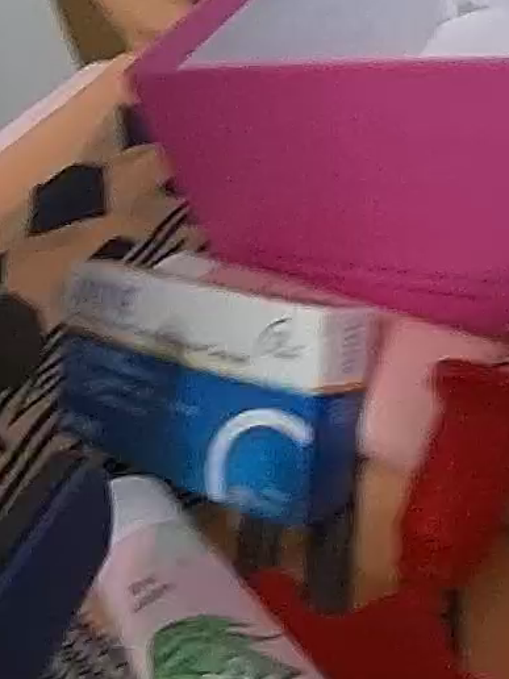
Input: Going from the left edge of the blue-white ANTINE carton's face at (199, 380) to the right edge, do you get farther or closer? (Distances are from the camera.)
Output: closer
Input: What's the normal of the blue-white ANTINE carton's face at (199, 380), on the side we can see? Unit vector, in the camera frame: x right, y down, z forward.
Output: (-0.64, 0.01, -0.77)
